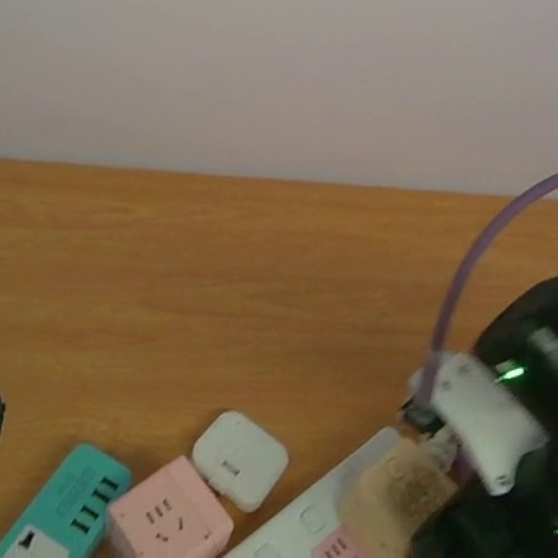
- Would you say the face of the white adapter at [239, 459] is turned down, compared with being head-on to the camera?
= No.
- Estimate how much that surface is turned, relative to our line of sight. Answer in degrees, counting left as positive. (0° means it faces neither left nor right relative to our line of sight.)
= -10
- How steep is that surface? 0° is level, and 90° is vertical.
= 2°.
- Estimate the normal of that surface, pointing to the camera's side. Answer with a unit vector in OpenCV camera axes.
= (0.21, -0.65, -0.73)
